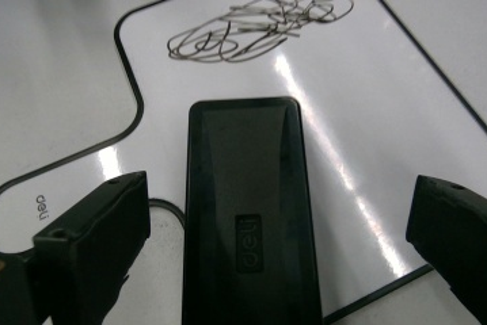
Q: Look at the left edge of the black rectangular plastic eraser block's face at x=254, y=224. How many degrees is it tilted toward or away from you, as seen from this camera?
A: 1° away from me.
